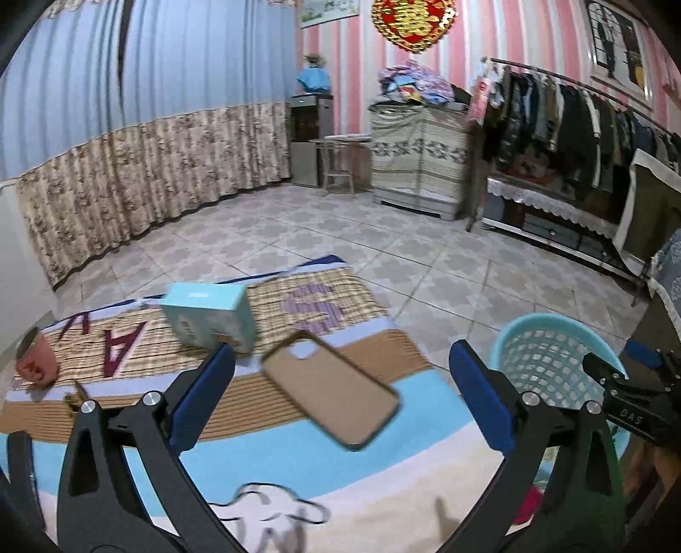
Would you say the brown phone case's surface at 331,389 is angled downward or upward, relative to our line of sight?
up
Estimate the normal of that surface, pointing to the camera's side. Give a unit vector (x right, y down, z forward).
x=-0.03, y=-0.84, z=-0.54
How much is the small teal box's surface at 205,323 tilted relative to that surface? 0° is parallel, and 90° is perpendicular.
88°
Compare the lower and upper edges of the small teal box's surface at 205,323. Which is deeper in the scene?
lower
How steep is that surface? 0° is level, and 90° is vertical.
87°
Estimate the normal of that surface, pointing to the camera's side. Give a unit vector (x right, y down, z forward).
x=-0.03, y=0.52, z=-0.85
